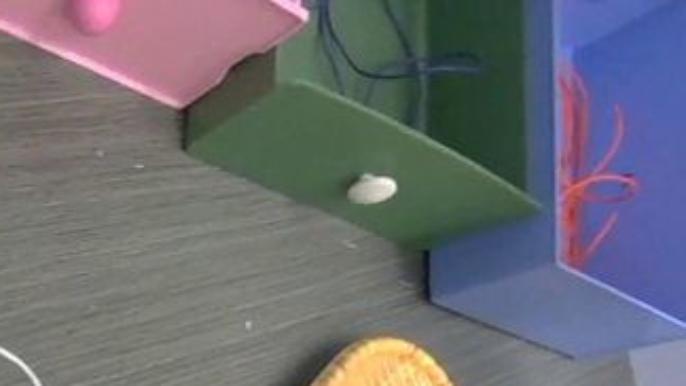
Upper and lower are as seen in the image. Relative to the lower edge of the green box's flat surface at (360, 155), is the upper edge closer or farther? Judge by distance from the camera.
closer
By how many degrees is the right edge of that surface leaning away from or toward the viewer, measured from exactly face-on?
6 deg away
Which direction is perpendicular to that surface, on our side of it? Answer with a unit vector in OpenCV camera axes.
[0.04, 0.89, -0.45]
